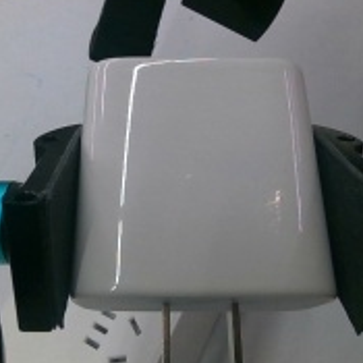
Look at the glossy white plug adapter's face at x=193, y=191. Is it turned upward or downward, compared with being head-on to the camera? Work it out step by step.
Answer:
Normal (right, down, forward): x=0.00, y=-0.34, z=-0.94
Result: upward
